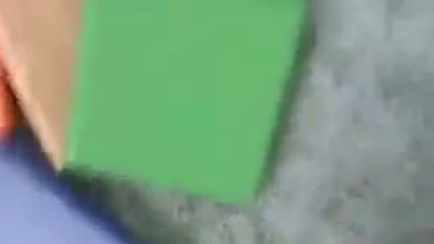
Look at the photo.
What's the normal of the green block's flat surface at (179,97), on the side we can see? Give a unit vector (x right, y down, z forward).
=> (0.13, 0.13, -0.98)
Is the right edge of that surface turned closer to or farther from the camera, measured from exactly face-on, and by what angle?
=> farther by 5°
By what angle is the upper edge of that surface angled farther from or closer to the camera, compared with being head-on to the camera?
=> closer by 6°
